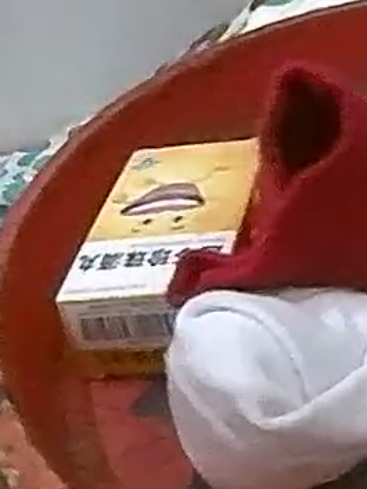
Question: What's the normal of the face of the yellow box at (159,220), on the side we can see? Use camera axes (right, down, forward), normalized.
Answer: (-0.23, -0.81, -0.54)

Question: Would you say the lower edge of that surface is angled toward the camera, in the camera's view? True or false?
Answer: true

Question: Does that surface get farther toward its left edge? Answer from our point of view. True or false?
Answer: true

